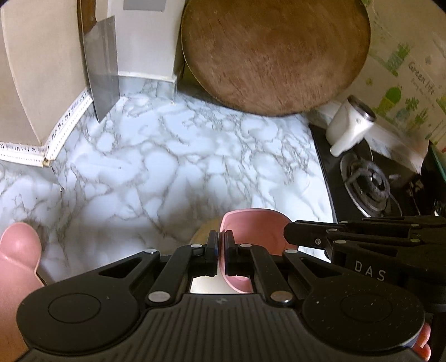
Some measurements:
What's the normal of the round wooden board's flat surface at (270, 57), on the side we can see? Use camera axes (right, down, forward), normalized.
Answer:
[0.05, 0.86, -0.50]
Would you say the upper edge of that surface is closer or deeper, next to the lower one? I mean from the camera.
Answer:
closer
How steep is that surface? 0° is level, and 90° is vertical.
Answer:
87°
